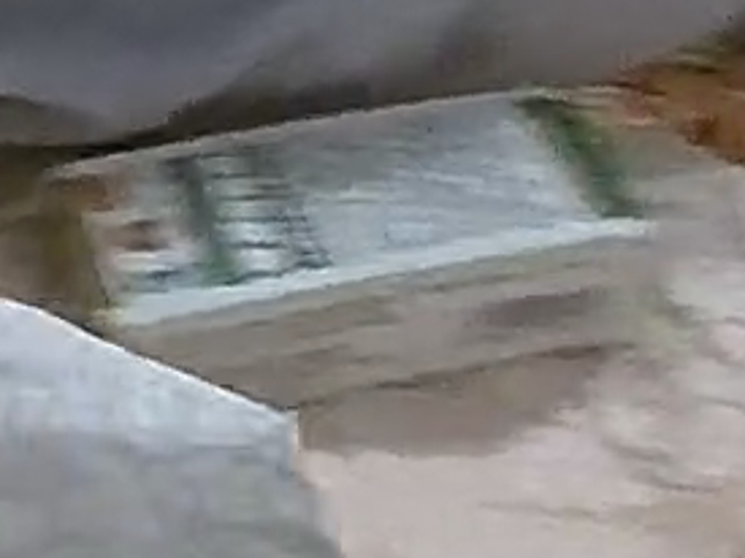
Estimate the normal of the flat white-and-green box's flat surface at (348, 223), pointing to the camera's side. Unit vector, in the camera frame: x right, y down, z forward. (0.05, -0.74, -0.68)
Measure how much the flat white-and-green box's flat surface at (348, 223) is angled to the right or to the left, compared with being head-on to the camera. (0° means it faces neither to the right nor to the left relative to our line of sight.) Right by 3°
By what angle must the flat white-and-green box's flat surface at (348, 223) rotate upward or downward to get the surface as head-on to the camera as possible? Turn it down by 49°
